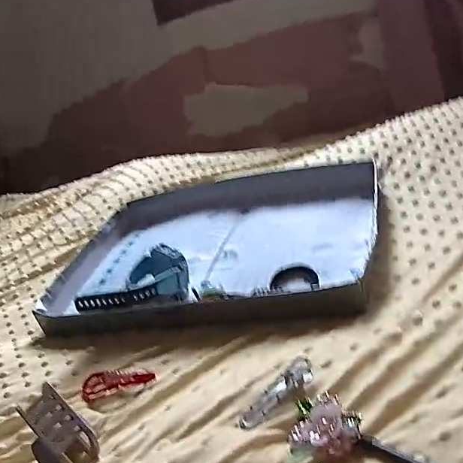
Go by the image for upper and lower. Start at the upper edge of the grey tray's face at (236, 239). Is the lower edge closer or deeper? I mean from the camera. Closer
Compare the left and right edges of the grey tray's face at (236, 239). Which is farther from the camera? Left
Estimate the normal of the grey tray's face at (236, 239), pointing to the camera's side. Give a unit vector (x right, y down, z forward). (-0.29, -0.85, -0.45)
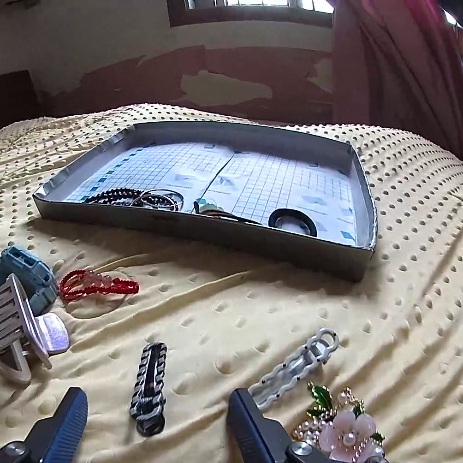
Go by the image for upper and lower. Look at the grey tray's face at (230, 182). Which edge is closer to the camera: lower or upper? Lower
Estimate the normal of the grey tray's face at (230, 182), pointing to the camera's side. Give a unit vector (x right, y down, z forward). (0.01, -0.78, -0.62)
